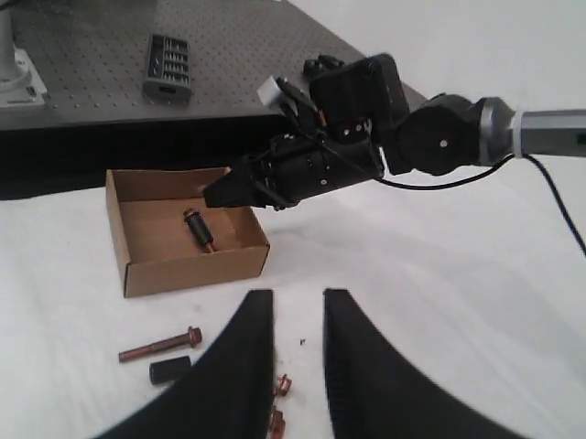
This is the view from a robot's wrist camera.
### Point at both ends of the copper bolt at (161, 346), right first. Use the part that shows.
(201, 335) and (118, 358)

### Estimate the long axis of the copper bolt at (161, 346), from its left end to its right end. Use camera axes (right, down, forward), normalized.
x=0.88, y=-0.16, z=0.44

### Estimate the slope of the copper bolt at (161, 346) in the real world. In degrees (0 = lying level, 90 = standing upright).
5°

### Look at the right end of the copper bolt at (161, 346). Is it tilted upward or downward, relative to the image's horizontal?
up

